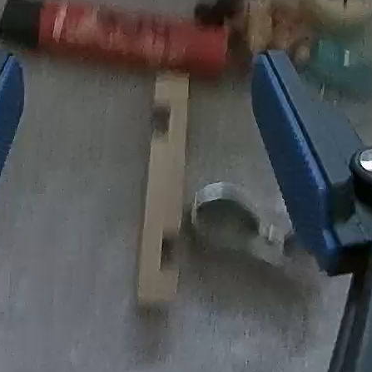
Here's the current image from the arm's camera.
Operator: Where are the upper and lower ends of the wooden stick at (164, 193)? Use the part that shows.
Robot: (173, 71) and (152, 312)
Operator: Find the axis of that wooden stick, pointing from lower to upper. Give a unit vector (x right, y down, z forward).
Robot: x=0.06, y=-0.98, z=0.18
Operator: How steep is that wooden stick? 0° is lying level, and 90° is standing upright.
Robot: 2°
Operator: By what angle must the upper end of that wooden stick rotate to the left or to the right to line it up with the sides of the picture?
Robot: turn it 5° to the left
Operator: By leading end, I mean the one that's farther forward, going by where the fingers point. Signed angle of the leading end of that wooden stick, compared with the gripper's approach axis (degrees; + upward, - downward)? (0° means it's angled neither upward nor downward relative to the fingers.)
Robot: 36
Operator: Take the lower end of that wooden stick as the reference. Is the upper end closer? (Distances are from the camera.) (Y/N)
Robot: N
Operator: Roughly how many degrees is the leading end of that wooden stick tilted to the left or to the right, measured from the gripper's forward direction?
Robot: 7° to the right
